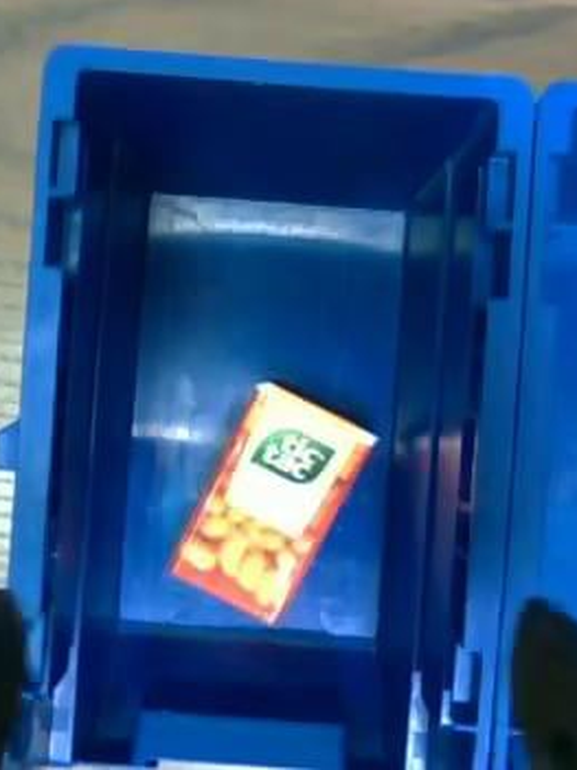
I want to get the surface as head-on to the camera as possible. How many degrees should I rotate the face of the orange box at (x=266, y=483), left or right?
turn it 7 deg right

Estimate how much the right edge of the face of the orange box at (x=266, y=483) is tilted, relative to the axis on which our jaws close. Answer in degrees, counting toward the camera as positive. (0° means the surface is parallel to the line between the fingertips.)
5

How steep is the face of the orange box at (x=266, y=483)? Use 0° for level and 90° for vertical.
8 deg

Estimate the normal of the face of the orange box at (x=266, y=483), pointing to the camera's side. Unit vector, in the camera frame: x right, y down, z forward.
(-0.09, 0.05, -0.99)

